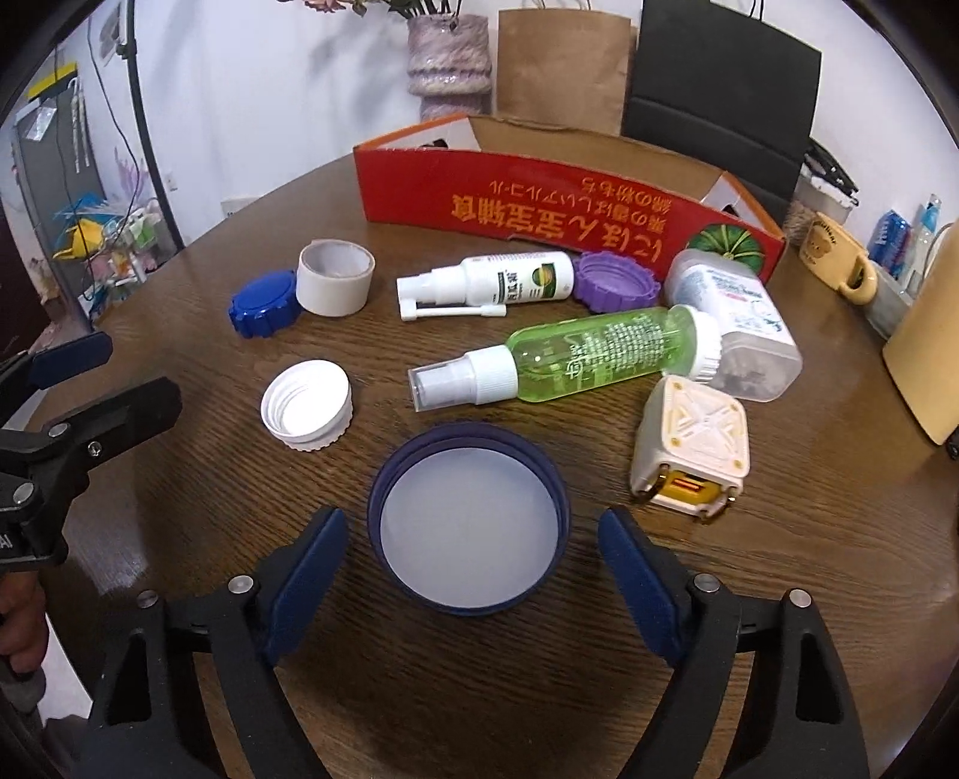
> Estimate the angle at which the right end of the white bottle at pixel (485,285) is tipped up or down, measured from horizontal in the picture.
10° up
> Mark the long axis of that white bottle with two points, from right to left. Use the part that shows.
(573,271) and (398,303)
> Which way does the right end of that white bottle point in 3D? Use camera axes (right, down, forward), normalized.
[0.98, -0.20, 0.02]
